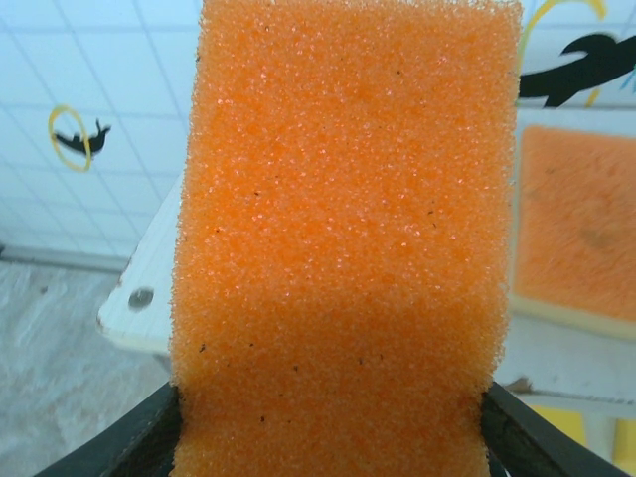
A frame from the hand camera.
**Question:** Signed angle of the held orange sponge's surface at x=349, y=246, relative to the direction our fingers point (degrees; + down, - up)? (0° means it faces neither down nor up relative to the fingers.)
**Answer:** -31

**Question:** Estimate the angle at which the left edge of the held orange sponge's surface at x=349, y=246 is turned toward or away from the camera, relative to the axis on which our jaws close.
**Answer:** 1° away

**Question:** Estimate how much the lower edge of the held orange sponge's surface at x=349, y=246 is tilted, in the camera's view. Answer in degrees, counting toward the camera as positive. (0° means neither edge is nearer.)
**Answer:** 4

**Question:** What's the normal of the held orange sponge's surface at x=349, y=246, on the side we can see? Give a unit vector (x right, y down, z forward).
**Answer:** x=-0.05, y=-0.09, z=-0.99

